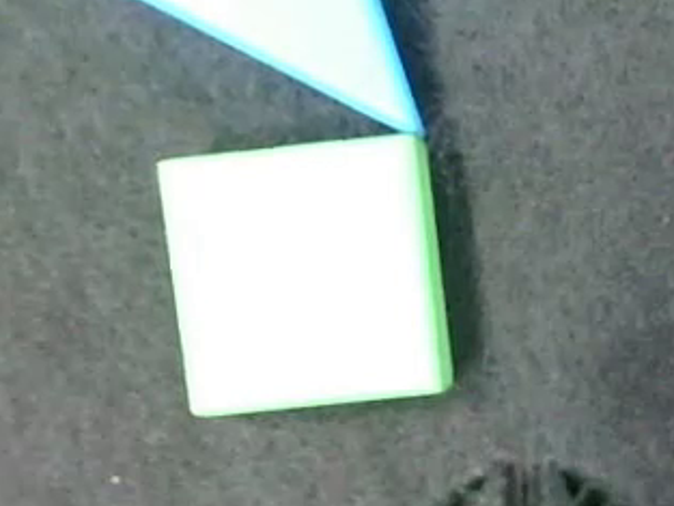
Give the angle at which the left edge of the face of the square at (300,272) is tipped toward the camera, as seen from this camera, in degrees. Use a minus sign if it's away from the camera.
-20
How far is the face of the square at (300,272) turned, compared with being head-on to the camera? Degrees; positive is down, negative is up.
1
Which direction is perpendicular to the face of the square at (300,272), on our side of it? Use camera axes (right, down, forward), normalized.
x=-0.32, y=-0.01, z=-0.95
